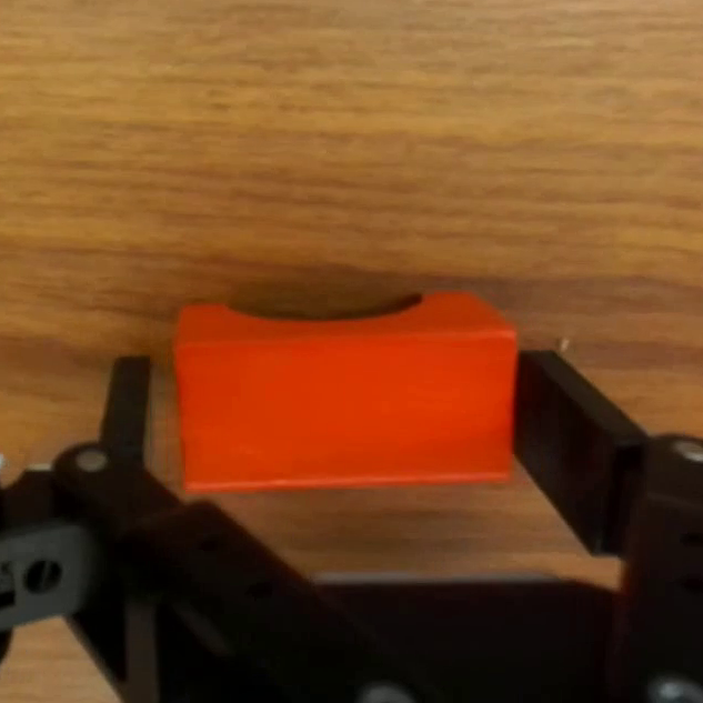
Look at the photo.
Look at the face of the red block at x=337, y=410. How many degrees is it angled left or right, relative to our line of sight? 8 degrees right
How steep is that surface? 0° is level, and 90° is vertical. 2 degrees
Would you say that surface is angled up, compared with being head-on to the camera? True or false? False
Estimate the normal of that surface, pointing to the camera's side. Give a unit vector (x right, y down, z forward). [0.16, 0.24, -0.96]
